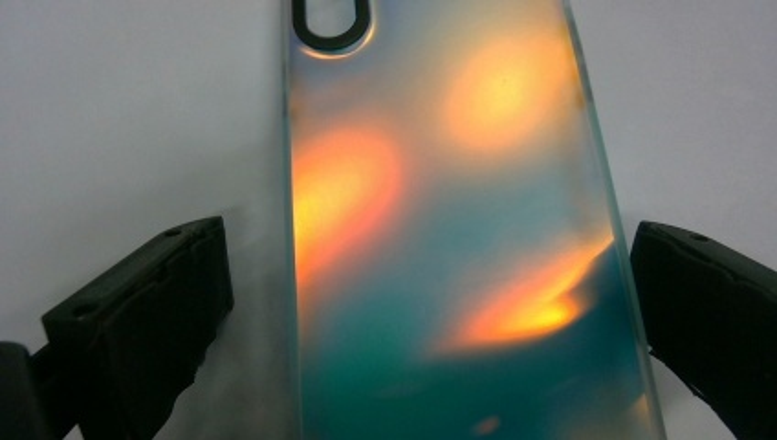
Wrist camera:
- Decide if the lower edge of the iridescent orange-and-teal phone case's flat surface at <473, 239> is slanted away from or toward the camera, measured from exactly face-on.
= toward the camera
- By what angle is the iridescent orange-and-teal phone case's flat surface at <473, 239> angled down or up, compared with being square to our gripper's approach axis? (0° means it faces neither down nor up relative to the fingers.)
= 30° up
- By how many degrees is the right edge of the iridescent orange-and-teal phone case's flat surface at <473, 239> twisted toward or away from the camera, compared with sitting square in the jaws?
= 2° toward the camera
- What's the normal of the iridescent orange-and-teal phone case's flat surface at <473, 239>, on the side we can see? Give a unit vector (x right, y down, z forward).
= (-0.03, -0.21, -0.98)
